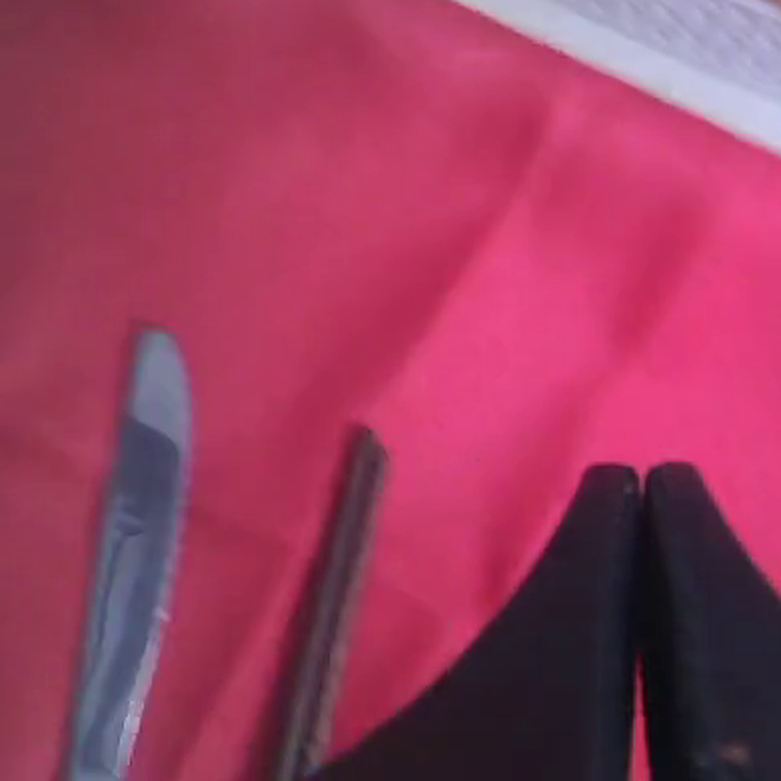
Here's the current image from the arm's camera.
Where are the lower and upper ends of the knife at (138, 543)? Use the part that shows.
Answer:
(102, 780) and (172, 332)
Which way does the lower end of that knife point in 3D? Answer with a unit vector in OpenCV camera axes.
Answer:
(-0.09, 0.99, -0.07)
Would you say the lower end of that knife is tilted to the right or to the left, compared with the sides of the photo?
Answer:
left
